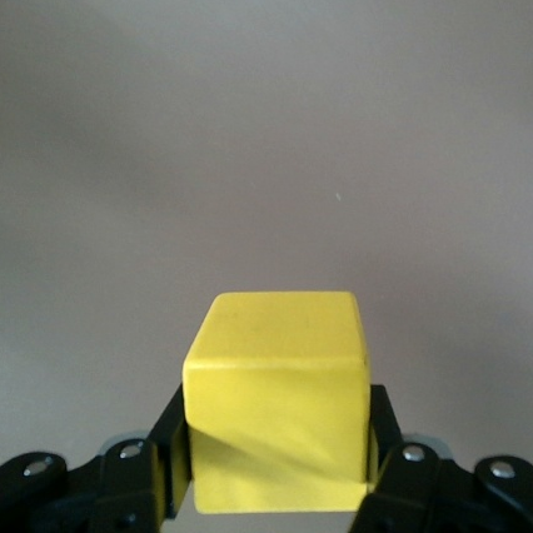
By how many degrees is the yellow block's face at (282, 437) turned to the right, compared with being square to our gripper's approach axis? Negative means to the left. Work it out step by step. Normal (right, down, forward): x=-0.11, y=0.26, z=-0.96
Fingers: x=0.10, y=-0.18, z=0.98
Result: -1
